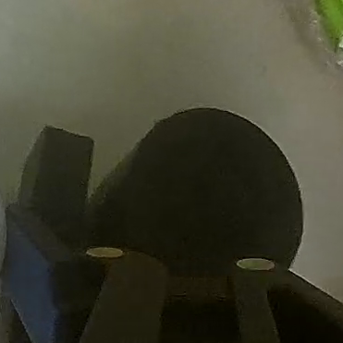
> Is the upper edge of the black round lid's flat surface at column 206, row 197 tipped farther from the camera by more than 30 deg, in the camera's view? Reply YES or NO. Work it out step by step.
Normal (right, down, forward): [0.41, -0.35, -0.84]
Result: NO
